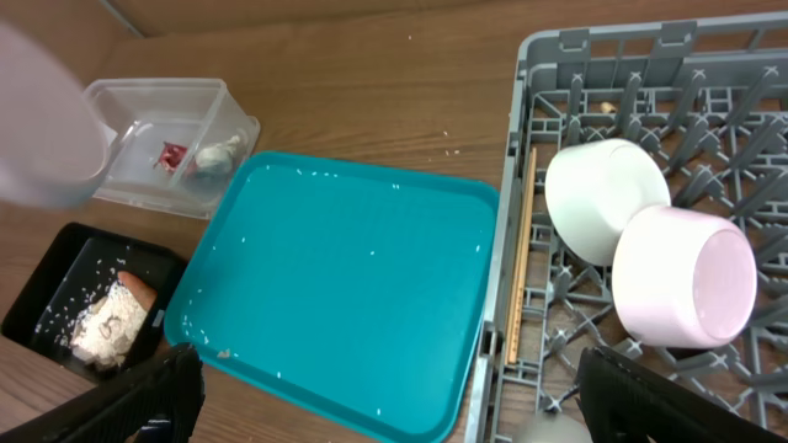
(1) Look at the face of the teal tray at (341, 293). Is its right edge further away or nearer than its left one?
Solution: Nearer.
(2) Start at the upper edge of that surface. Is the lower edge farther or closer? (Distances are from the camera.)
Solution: Closer.
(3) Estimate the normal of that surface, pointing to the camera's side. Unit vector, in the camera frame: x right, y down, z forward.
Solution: (-0.30, -0.41, -0.86)
